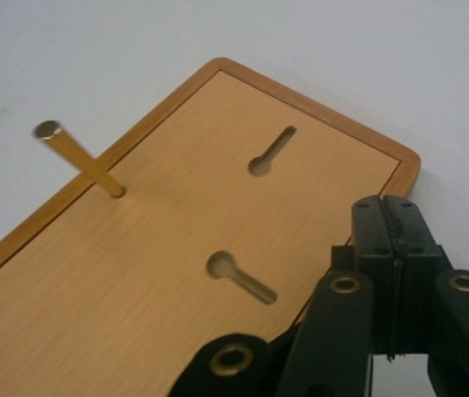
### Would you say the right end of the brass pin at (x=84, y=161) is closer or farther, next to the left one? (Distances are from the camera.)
Farther

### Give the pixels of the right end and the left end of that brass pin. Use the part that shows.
(x=122, y=195) and (x=41, y=124)

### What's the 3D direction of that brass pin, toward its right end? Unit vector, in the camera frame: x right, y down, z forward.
(0.26, 0.47, 0.84)

